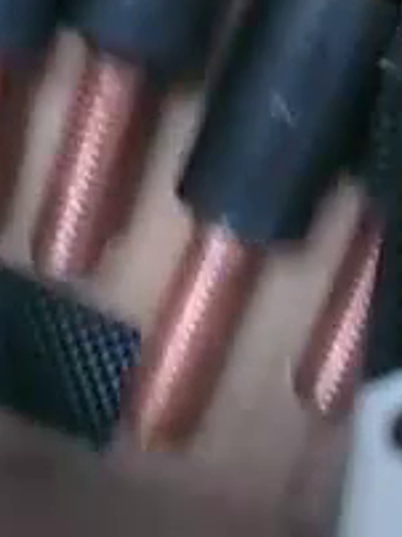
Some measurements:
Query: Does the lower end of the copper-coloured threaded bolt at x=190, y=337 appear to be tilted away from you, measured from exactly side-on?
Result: yep
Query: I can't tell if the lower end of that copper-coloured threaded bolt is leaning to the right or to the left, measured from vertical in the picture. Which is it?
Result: to the left
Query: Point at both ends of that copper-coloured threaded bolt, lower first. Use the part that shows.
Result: x=149, y=448 and x=229, y=231
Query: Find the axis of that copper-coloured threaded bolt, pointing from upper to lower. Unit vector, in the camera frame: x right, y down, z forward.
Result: x=-0.35, y=0.88, z=0.33
